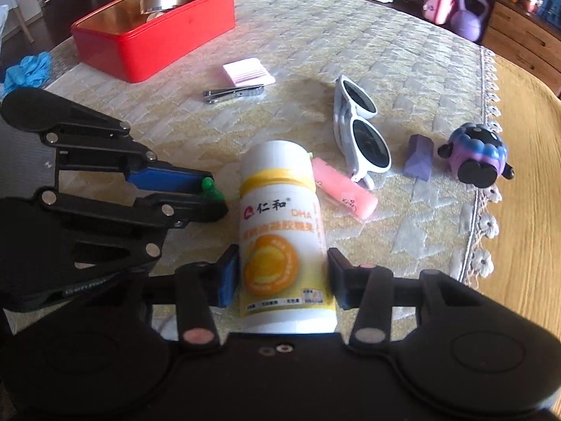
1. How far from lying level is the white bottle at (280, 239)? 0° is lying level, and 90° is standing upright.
2°
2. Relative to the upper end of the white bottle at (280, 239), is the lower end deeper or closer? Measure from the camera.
closer
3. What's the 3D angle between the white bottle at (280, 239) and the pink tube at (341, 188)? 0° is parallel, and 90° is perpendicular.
41°
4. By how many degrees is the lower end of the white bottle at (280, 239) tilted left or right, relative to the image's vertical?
4° right
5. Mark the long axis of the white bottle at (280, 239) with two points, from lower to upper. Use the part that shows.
(287, 336) and (274, 140)
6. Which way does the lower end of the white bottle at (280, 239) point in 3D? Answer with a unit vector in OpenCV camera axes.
[0.06, 0.83, -0.55]
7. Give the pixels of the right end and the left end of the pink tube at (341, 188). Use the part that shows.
(372, 213) and (309, 163)
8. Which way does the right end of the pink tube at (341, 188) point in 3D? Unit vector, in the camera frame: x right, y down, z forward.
[0.69, 0.63, -0.36]
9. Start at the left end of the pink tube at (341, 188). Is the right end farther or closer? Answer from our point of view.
closer
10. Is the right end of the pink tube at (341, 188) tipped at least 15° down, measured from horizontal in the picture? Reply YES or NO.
YES
